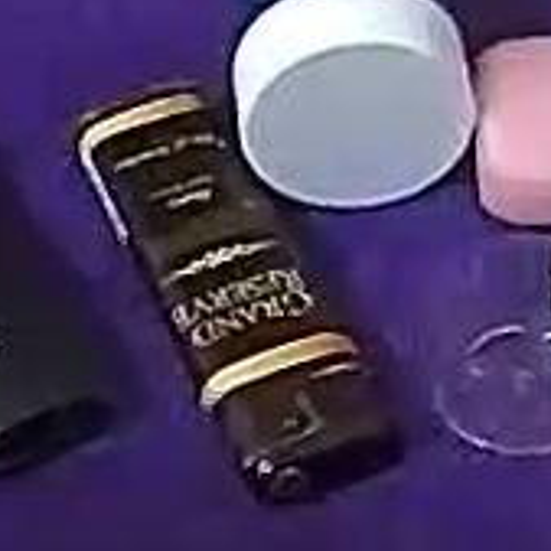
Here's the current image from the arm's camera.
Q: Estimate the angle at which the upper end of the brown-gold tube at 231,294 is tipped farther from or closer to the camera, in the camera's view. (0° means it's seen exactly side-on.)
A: Farther by 39°
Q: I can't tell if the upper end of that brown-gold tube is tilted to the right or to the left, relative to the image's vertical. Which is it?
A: Left
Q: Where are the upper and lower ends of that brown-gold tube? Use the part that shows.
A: 122,94 and 340,494
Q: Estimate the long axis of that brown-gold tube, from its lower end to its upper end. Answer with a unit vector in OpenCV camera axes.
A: x=-0.39, y=-0.69, z=0.61
